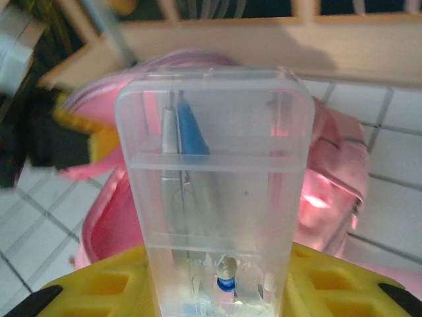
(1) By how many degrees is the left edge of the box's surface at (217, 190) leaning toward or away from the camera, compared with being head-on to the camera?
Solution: 7 degrees away
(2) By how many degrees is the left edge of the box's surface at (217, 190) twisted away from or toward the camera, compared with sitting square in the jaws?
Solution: 7 degrees away
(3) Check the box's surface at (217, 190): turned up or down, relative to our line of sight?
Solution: Down
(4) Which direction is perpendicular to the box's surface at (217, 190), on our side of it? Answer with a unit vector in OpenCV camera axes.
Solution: [-0.13, 0.37, -0.92]
